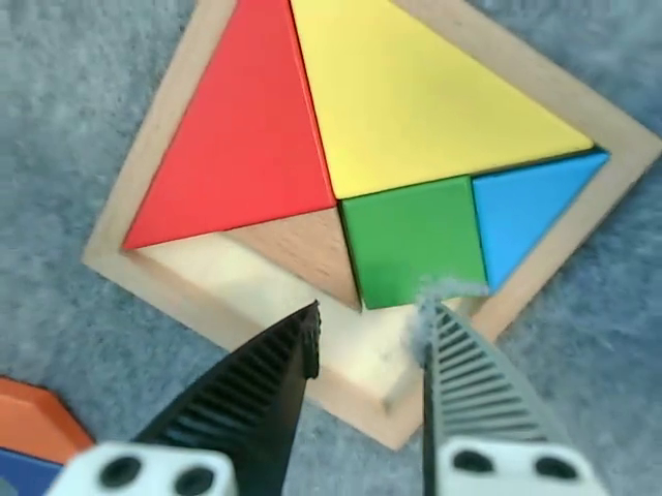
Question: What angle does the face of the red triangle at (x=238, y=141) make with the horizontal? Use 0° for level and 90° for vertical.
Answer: 1 degree

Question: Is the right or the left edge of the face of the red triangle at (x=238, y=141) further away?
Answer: Left

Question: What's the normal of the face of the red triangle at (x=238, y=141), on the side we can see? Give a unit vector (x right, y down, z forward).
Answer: x=-0.14, y=0.30, z=-0.94

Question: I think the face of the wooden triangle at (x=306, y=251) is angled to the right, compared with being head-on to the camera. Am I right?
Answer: No

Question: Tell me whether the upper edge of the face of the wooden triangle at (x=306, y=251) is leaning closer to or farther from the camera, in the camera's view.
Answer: Closer

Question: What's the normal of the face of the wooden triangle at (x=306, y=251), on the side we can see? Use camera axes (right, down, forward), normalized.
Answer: x=-0.15, y=0.32, z=-0.94

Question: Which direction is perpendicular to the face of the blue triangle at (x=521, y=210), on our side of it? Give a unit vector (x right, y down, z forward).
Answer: x=-0.12, y=0.31, z=-0.94

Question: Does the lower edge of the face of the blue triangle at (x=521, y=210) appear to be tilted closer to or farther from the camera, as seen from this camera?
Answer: Farther

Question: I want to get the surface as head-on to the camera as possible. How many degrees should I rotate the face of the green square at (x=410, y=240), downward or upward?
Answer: Turn it 17 degrees up

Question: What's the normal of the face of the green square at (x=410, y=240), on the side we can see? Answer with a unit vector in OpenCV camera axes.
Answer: x=-0.13, y=0.31, z=-0.94

